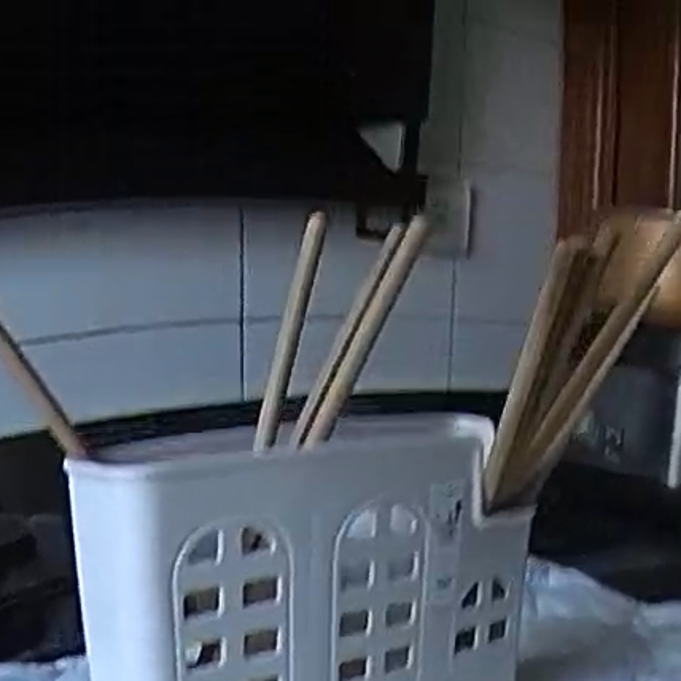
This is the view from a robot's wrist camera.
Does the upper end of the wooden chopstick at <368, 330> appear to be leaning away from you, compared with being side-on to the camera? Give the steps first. Ends: upper <428, 214>; lower <311, 449>
Axis, lower to upper (right, down, forward): (0.39, -0.91, 0.16)
Result: Yes.
